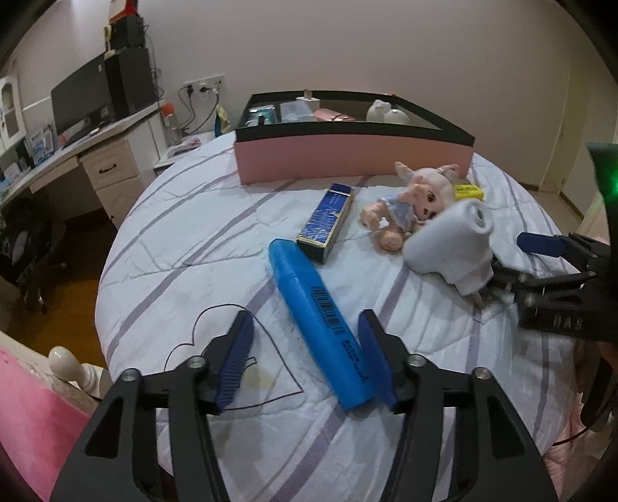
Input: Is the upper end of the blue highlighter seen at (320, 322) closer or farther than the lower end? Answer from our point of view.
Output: farther
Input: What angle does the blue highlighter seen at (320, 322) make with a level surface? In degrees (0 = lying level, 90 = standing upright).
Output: 5°
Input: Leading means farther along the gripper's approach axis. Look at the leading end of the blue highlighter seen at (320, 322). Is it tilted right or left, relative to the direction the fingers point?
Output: left
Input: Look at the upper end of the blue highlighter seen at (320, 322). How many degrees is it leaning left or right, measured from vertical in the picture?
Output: 28° left
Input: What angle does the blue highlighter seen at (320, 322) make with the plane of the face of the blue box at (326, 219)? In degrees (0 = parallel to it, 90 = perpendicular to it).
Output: 4°
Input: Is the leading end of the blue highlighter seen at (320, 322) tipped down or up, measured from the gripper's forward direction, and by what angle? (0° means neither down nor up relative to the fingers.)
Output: 36° up
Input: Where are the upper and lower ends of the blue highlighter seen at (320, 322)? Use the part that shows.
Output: (276, 238) and (364, 404)
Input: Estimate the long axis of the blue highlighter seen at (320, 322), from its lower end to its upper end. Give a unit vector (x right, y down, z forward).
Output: [-0.42, -0.70, 0.57]
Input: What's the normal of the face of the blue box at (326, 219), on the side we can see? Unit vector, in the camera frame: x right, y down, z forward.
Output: [0.02, -0.69, -0.72]
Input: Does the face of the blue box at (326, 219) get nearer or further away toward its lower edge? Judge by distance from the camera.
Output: nearer
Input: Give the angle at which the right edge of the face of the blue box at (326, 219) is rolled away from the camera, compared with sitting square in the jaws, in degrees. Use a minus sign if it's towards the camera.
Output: -1
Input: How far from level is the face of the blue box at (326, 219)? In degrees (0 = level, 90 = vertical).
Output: 1°
